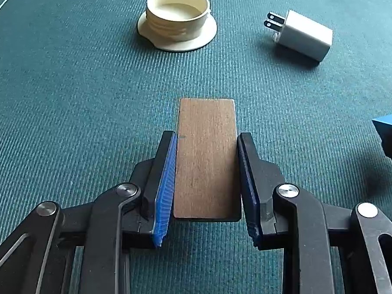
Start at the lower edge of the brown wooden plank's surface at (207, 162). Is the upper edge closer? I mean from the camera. No
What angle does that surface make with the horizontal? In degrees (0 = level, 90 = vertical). 5°
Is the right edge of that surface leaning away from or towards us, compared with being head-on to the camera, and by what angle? 3° away from us
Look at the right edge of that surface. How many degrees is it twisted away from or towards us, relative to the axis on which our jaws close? 1° away from us
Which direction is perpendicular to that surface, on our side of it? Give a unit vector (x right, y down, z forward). (0.01, -0.40, -0.92)
